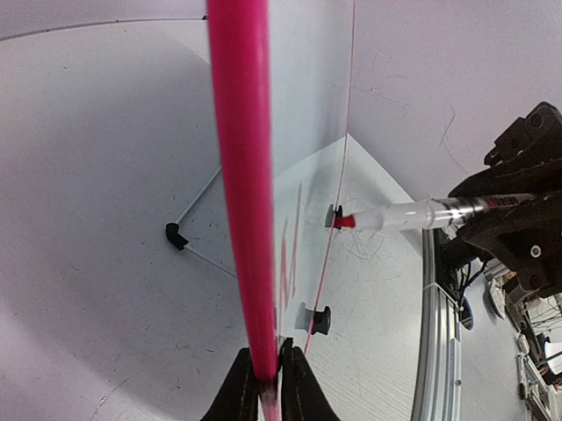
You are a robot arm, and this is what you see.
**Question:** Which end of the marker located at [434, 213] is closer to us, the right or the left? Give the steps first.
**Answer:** Ends: right [535, 196]; left [334, 226]
Axis, left to right (right, down, forward): [0.98, -0.10, 0.17]
Result: left

